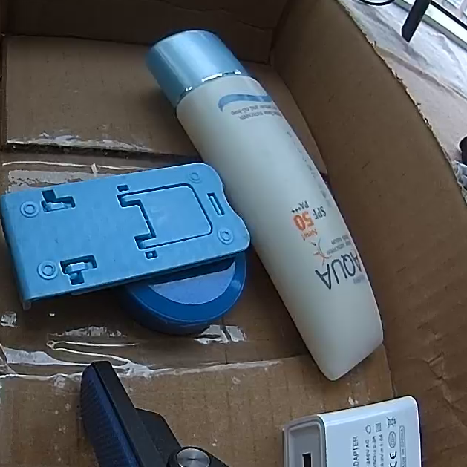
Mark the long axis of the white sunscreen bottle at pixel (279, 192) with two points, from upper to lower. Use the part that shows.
(170, 33) and (358, 367)

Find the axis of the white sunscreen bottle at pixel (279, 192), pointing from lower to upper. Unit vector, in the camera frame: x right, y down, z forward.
x=-0.47, y=-0.87, z=0.17

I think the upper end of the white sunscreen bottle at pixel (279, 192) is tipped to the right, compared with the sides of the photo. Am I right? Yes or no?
no

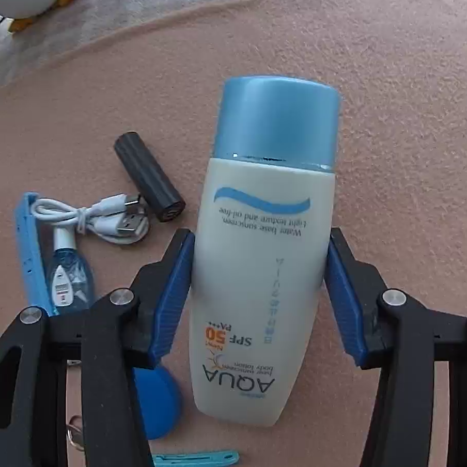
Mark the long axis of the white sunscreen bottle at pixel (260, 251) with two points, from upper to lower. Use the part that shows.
(286, 77) and (230, 421)

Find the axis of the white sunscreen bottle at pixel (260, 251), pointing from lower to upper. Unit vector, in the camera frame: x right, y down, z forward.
x=0.15, y=-0.97, z=-0.17

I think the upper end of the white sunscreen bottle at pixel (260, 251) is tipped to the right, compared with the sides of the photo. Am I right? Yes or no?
yes

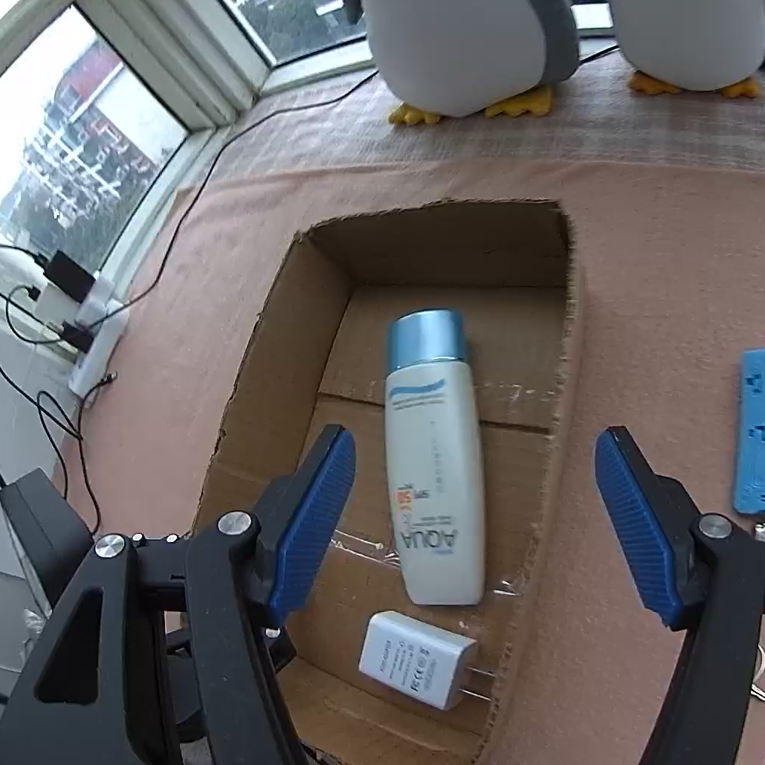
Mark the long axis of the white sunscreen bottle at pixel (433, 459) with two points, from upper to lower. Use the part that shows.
(425, 309) and (445, 607)

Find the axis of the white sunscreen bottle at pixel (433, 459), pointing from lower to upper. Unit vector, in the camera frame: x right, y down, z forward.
x=-0.01, y=-0.96, z=0.28

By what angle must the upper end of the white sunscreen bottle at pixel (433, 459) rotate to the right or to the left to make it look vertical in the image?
turn it 4 deg right

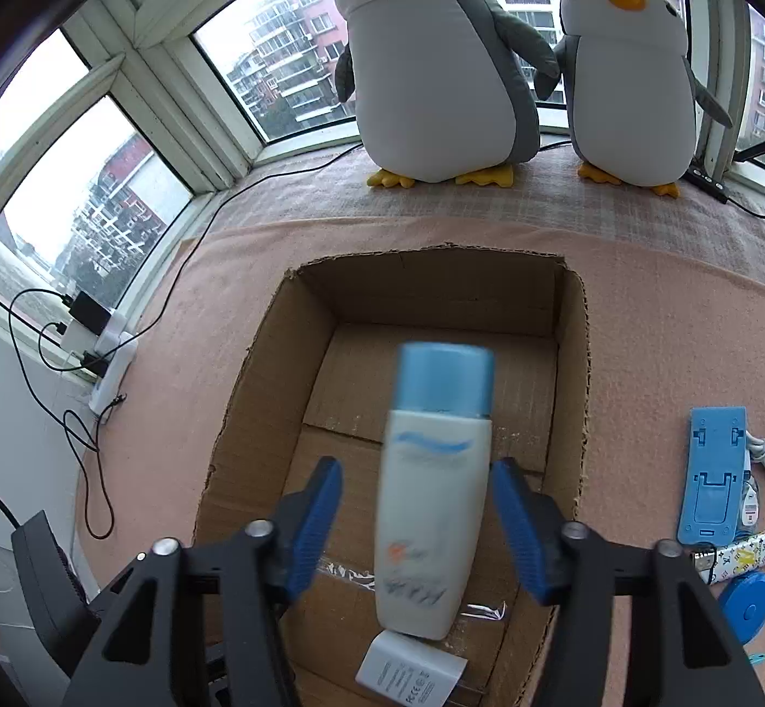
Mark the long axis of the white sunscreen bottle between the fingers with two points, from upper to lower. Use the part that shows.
(439, 343) and (419, 638)

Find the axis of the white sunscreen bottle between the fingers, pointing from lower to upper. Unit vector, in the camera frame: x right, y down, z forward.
x=0.10, y=-0.94, z=0.34

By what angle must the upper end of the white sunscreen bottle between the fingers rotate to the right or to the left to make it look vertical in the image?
turn it 4 deg left

